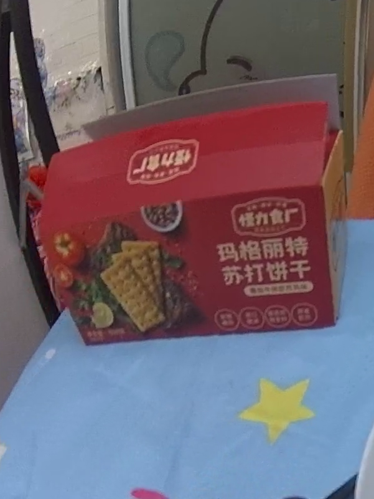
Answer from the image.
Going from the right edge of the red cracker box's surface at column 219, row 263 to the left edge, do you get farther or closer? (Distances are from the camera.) Farther.
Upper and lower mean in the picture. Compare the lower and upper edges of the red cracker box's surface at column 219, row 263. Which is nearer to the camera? The upper edge.
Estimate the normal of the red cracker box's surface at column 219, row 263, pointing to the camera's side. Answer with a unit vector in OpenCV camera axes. [-0.33, 0.49, -0.81]
